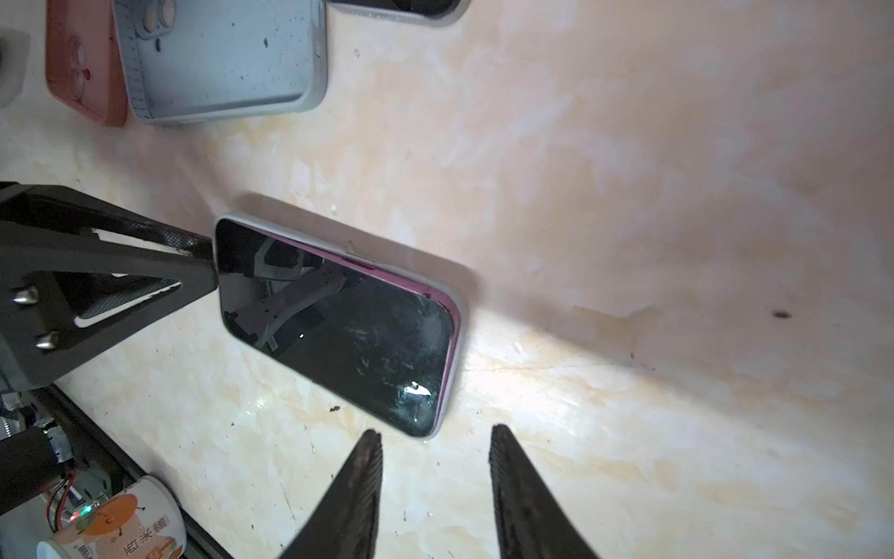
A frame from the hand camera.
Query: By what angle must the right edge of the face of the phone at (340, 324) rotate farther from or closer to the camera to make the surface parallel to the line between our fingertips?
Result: Turn it farther from the camera by 25°
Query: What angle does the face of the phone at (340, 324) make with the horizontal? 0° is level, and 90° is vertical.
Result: 3°
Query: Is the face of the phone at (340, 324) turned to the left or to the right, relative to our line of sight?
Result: Left
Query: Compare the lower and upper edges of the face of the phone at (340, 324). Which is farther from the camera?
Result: Lower
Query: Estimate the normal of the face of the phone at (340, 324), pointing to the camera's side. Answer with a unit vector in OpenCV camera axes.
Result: (-0.37, 0.25, -0.89)
